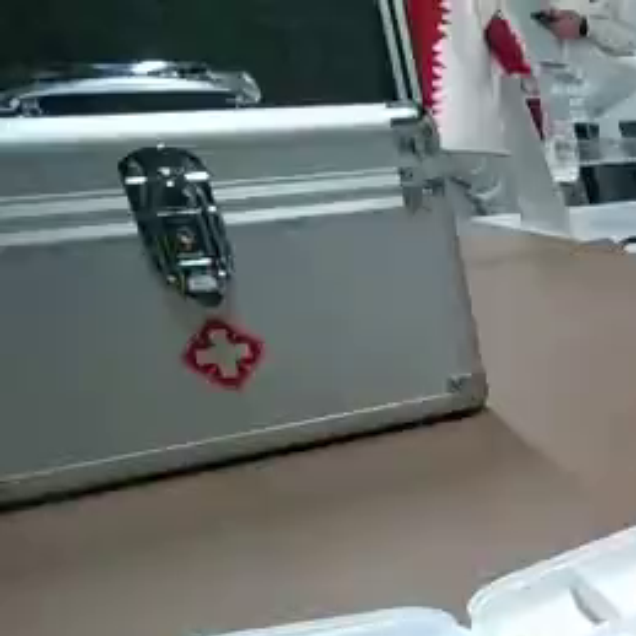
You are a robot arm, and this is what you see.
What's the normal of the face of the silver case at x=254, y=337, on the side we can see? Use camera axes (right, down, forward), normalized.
x=0.15, y=0.13, z=-0.98
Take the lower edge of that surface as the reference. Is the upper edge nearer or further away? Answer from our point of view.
Nearer
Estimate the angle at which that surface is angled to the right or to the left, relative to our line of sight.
To the right by 6°
